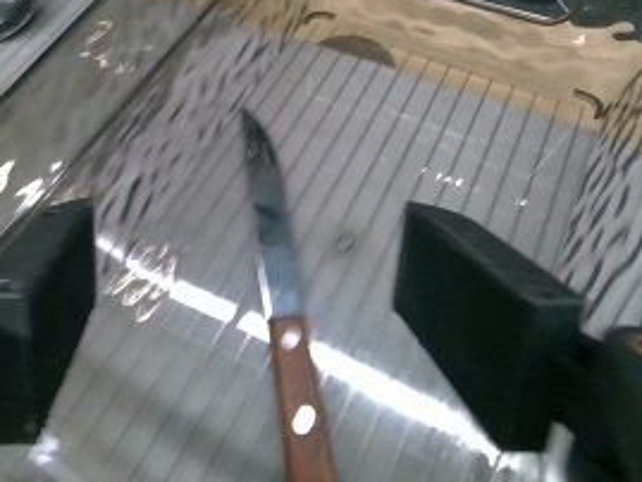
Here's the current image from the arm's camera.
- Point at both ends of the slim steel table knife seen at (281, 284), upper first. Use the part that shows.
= (255, 111) and (309, 480)
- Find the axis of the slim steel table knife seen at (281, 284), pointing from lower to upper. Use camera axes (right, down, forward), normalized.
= (-0.16, -0.89, 0.44)
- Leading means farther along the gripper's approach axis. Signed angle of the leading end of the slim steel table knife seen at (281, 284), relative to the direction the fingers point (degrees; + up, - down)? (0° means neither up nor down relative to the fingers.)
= 40
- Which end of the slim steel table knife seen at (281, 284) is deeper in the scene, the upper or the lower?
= the upper end
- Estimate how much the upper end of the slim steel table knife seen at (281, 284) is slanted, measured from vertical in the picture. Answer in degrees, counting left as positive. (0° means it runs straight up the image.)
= 8
